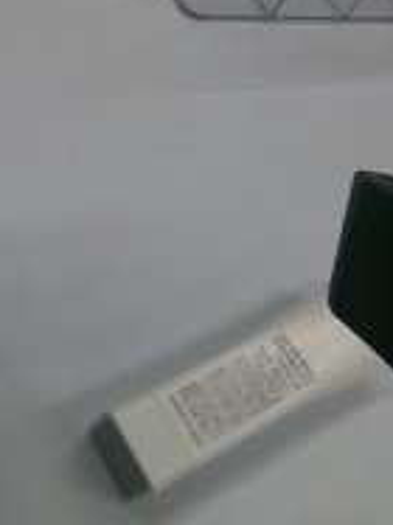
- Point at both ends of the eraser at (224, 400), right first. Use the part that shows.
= (349, 328) and (105, 468)
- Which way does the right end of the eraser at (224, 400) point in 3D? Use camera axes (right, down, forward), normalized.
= [0.74, -0.35, 0.58]
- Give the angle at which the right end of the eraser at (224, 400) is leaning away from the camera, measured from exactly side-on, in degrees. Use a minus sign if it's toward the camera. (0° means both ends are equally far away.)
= 33
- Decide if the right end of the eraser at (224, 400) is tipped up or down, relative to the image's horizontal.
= Up.
